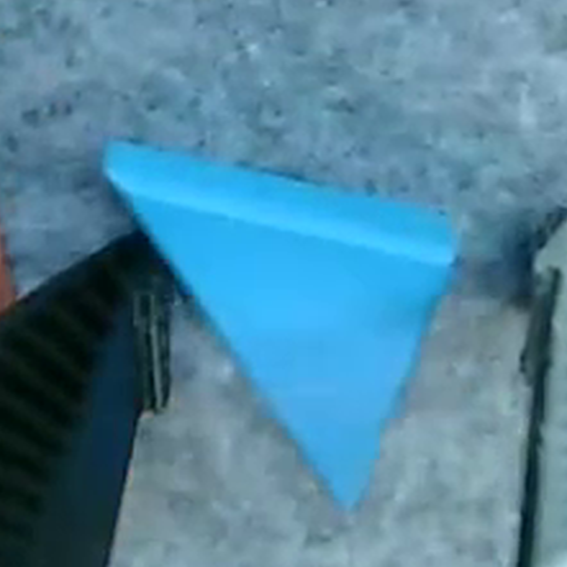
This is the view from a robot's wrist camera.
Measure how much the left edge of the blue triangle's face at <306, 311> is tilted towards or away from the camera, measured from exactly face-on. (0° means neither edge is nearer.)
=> away from the camera by 2°
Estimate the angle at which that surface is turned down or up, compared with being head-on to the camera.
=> down by 39°
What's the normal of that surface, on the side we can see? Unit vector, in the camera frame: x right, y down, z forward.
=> (-0.05, 0.61, -0.79)
